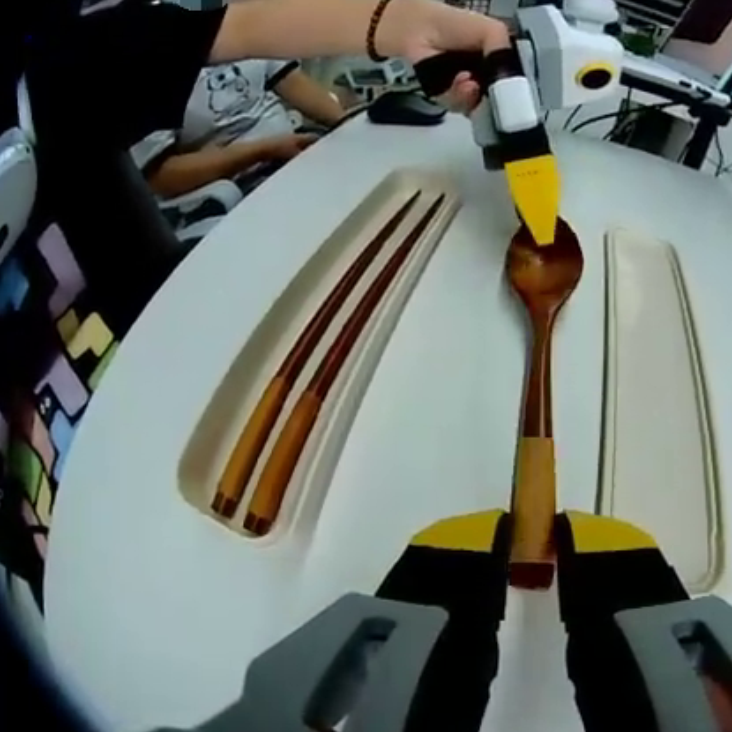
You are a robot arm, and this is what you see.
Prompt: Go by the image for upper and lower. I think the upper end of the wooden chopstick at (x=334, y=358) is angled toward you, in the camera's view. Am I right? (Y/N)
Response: N

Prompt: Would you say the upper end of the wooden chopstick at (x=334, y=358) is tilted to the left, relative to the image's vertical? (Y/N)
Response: N

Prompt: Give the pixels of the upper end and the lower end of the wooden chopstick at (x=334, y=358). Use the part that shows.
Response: (x=444, y=197) and (x=253, y=533)

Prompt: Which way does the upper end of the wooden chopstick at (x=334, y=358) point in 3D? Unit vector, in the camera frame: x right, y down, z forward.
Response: [0.41, -0.76, 0.51]

